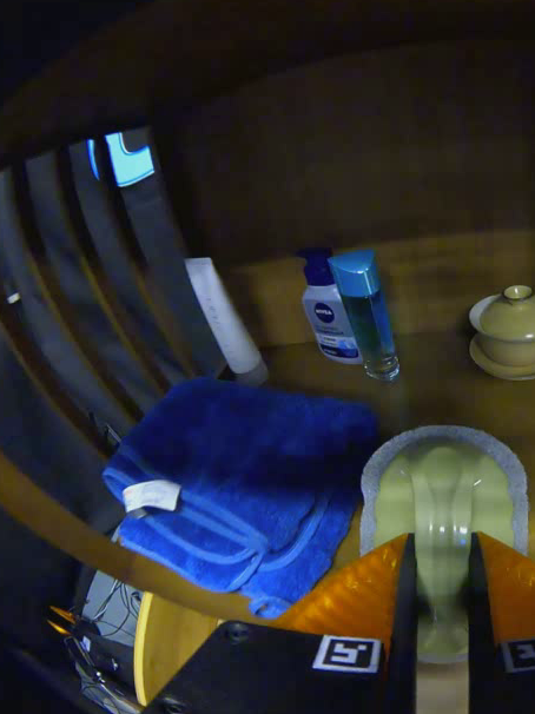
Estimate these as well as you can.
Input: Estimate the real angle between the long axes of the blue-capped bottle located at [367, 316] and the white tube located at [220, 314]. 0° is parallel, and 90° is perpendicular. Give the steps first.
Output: Ends: upper [348, 252]; lower [387, 380]
Axis, lower to upper (right, down, forward): [-0.39, -0.76, -0.52]
Other ends: upper [194, 255]; lower [251, 371]
Other axis, lower to upper: [-0.38, -0.80, -0.45]
Result: 5°
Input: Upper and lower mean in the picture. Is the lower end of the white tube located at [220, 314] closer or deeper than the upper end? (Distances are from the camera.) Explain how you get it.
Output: Ends: lower [251, 371]; upper [194, 255]
Axis, upper to lower (right, down, forward): [0.38, 0.80, 0.45]
Result: deeper
